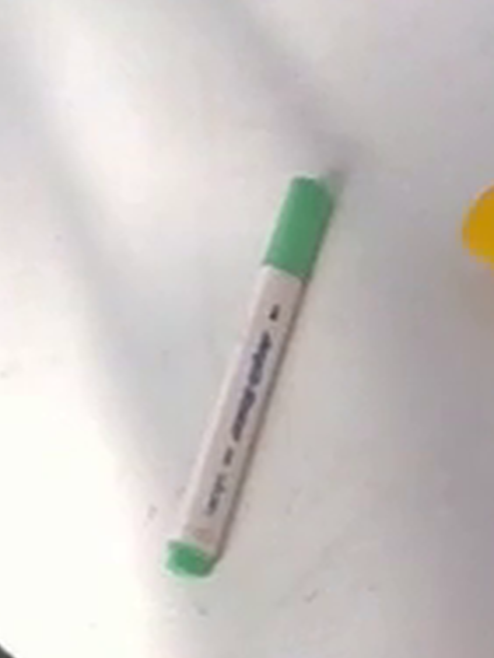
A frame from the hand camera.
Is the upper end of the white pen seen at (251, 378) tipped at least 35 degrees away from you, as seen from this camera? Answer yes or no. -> No.
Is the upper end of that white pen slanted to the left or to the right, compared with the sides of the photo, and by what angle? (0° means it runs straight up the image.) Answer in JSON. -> {"direction": "right", "degrees": 18}
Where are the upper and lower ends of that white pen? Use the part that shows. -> (316, 179) and (185, 575)
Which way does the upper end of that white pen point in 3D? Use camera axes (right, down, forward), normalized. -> x=0.29, y=-0.90, z=0.31
